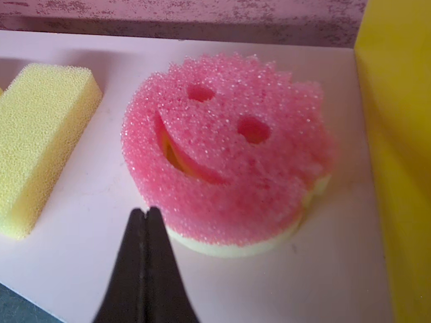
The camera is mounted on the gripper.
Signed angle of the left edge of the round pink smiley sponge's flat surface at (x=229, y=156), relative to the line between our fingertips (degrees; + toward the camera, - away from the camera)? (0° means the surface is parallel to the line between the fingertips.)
-10
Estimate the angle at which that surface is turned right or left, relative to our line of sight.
4 deg right.
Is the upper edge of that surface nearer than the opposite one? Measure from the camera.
No.
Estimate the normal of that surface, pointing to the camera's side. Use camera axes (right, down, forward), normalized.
(0.03, -0.46, -0.89)
